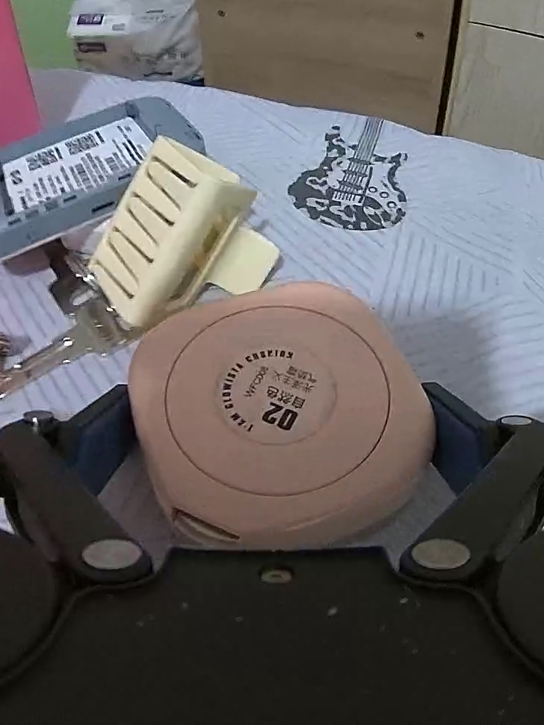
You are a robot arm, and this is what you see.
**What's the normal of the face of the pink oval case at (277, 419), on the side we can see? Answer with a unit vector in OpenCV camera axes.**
(0.00, -0.54, -0.84)

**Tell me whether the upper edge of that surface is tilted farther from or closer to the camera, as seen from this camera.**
Farther

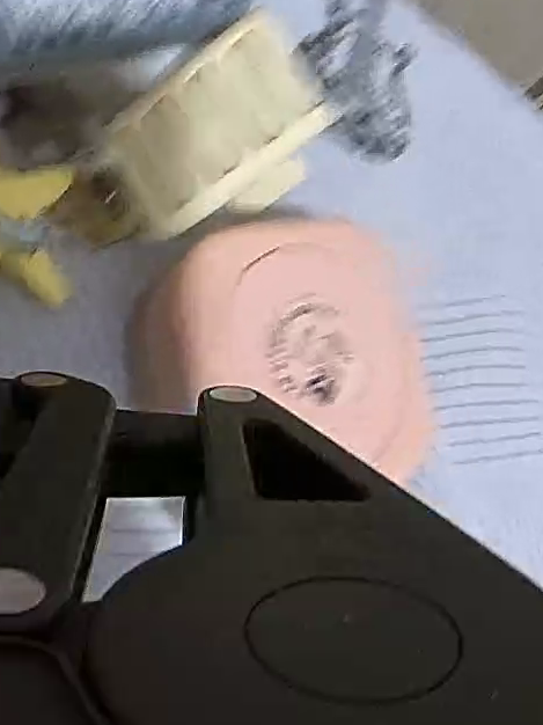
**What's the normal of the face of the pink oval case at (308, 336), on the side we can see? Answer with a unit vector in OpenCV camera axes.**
(0.52, -0.26, -0.81)

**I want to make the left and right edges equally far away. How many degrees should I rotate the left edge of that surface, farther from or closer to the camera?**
Turn it farther from the camera by 35 degrees

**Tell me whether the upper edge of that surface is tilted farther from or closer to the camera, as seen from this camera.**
Farther

